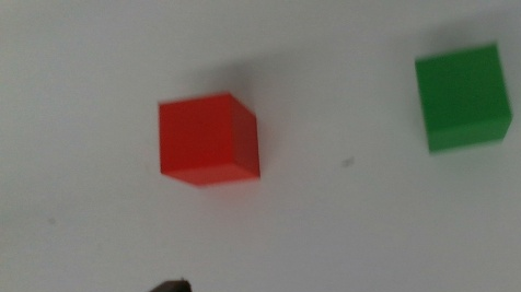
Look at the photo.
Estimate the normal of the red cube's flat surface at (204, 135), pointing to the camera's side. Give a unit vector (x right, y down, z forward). x=-0.30, y=-0.19, z=-0.94
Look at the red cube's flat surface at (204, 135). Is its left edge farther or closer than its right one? Farther.
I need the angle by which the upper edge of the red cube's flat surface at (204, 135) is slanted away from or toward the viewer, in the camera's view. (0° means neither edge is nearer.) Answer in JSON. {"direction": "away", "degrees": 13}
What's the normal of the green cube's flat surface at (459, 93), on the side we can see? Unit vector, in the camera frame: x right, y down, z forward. x=-0.35, y=-0.24, z=-0.90
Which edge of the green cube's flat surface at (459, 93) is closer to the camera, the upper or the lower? Lower.
